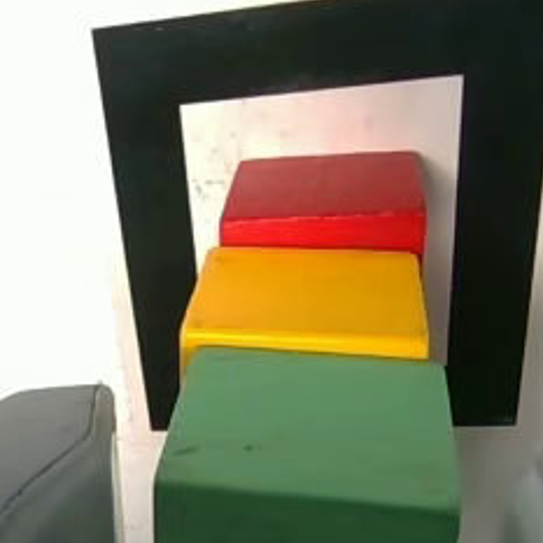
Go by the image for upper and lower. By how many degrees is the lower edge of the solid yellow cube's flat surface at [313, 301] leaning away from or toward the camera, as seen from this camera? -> 67 degrees toward
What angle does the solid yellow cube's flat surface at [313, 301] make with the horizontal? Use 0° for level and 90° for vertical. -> 88 degrees
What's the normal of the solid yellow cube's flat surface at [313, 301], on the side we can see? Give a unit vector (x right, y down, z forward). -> x=-0.02, y=-0.93, z=-0.36
